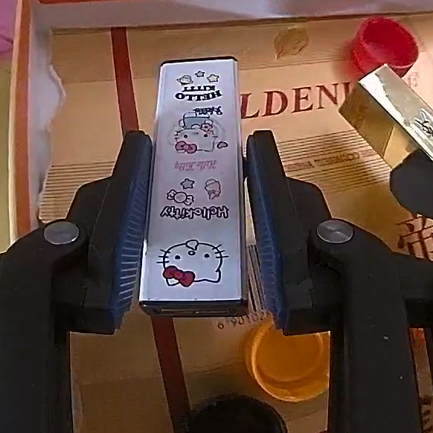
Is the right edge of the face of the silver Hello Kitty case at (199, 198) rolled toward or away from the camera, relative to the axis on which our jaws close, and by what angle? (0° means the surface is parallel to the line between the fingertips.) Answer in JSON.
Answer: {"direction": "toward", "degrees": 6}
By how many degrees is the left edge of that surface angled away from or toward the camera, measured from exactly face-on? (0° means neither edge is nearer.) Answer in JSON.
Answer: {"direction": "away", "degrees": 6}
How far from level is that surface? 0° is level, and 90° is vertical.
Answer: 17°
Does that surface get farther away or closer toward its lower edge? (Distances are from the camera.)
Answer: closer
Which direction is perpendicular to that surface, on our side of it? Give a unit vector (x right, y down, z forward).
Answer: (-0.07, -0.45, -0.89)
